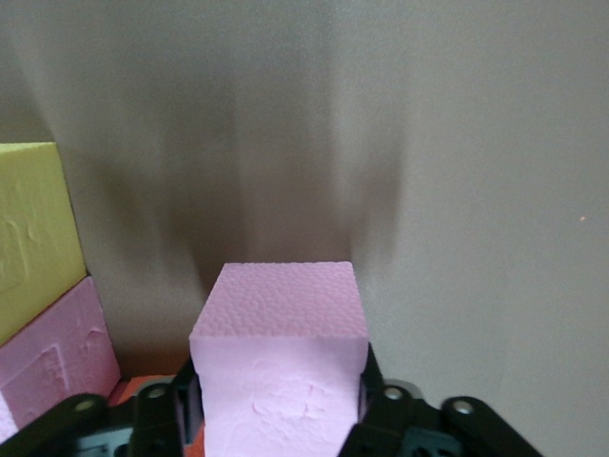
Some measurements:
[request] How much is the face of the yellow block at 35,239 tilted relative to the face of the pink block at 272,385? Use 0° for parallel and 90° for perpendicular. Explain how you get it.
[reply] Normal (right, down, forward): (1.00, -0.04, -0.02)
Other normal: (0.03, 0.36, -0.93)
Result: 88 degrees
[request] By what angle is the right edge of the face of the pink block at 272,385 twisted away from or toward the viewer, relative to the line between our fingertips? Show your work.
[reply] Normal (right, down, forward): (0.03, 0.36, -0.93)
Line between the fingertips: (1.00, -0.02, -0.01)
Result: 2 degrees away from the viewer
